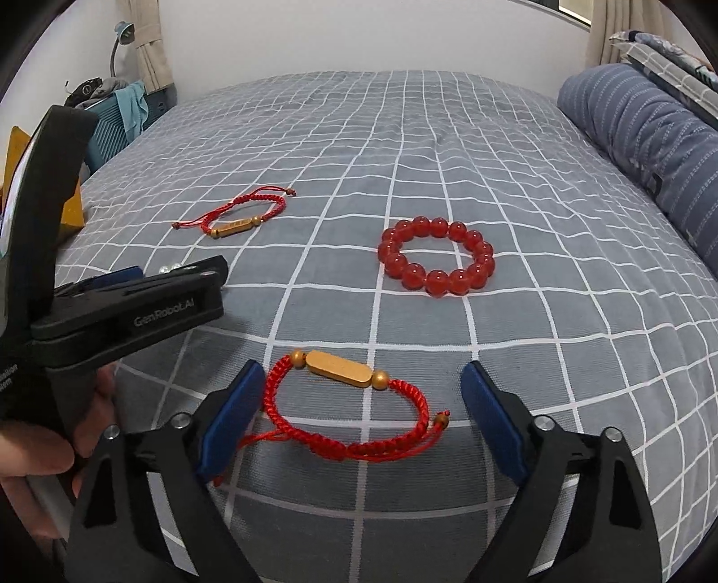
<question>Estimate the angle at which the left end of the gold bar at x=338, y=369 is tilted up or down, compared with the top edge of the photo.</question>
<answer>Up by 18 deg.</answer>
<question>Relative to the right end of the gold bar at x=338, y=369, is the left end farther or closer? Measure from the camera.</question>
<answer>Farther.</answer>
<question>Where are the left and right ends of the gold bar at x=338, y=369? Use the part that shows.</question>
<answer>x=305, y=358 and x=371, y=379</answer>
